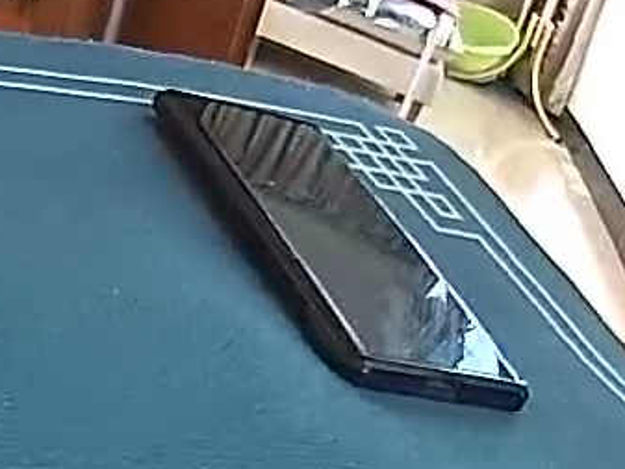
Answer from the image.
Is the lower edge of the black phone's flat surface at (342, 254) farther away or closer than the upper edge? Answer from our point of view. Closer.
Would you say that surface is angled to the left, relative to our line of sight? No.
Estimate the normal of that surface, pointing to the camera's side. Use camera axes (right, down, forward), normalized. [0.41, -0.82, -0.39]
